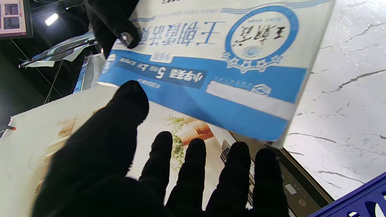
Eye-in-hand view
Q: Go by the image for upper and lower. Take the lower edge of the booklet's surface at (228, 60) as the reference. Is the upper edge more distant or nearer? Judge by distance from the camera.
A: More distant.
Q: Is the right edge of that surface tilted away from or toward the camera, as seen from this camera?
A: Toward.
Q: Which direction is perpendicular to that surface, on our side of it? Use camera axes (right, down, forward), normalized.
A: (-0.48, -0.27, -0.84)
